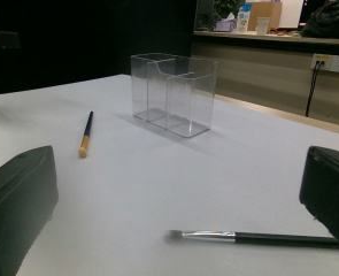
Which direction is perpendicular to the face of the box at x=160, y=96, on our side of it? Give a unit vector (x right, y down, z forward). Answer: x=-0.69, y=0.31, z=-0.65
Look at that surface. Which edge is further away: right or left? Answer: left
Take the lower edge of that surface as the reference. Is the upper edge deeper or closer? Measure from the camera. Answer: closer
